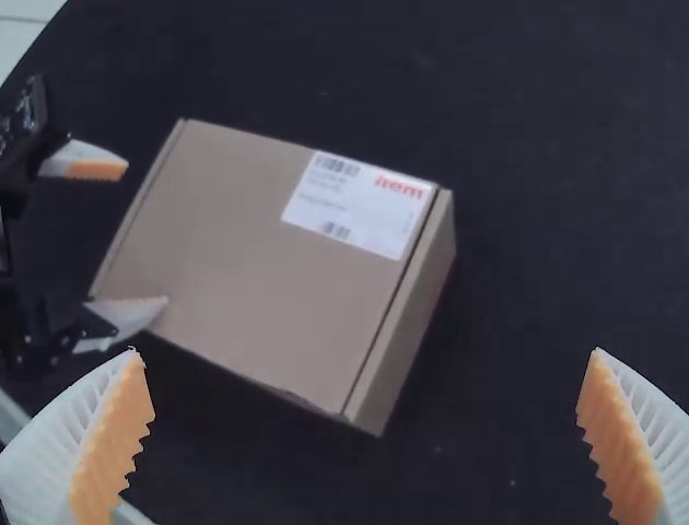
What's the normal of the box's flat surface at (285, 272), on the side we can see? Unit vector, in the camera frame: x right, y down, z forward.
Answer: x=-0.22, y=-0.36, z=-0.91
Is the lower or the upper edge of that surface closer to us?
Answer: lower
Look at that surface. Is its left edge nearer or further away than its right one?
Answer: further away
